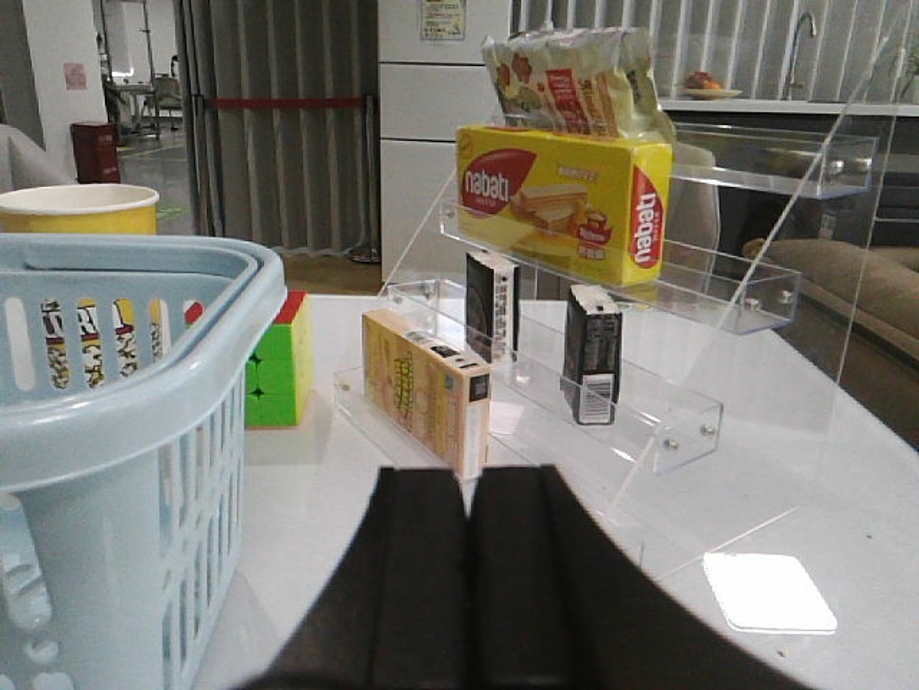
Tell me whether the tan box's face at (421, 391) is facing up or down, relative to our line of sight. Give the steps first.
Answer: Normal (right, down, forward): (-0.84, 0.16, -0.53)
Result: down
